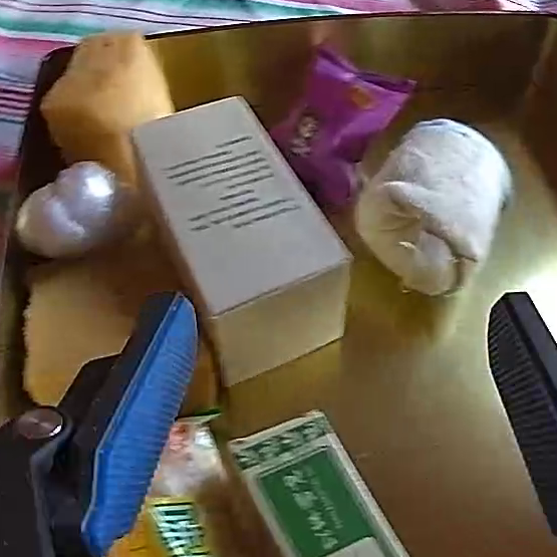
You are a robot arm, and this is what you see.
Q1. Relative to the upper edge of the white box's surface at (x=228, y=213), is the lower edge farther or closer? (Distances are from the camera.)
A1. Closer

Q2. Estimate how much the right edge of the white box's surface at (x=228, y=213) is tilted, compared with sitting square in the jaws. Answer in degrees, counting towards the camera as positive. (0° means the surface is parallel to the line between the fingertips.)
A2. -5

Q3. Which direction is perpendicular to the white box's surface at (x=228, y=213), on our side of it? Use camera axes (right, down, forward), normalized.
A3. [0.02, -0.57, -0.82]

